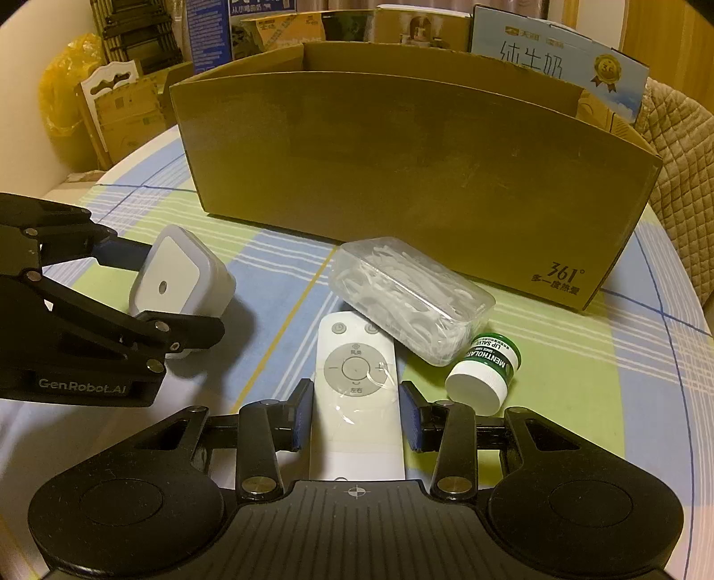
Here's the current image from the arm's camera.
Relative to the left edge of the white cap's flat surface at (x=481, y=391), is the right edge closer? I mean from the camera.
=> Yes.
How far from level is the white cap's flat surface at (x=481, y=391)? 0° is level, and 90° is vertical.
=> 81 deg.
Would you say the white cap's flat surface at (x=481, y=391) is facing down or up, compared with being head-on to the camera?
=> Down.
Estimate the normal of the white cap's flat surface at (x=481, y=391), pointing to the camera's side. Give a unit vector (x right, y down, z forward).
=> [-0.55, 0.49, -0.67]
